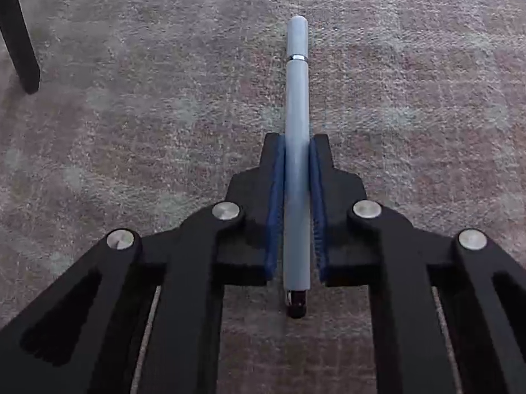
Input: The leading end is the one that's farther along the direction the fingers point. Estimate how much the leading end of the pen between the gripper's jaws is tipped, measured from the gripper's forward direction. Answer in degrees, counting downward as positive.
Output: -41
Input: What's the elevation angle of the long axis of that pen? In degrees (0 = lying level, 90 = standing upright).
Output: 2 degrees.
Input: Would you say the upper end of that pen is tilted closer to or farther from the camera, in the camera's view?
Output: Farther.
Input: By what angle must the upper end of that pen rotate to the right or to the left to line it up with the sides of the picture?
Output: 0 degrees.
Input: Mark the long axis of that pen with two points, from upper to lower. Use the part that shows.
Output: (296,15) and (298,317)
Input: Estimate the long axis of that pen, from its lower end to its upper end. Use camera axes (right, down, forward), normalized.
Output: [0.03, -0.98, 0.18]
